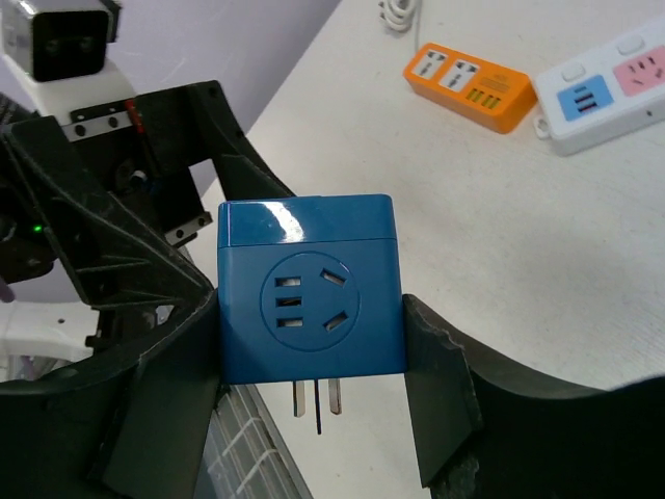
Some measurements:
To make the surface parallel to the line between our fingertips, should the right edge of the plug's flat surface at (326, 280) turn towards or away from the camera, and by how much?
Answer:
turn it towards the camera by 3°
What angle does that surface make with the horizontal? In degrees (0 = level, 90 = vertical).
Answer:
44°
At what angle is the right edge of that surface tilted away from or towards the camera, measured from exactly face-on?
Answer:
away from the camera by 2°
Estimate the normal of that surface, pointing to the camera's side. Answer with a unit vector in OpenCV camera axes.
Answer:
[0.05, -0.18, -0.98]
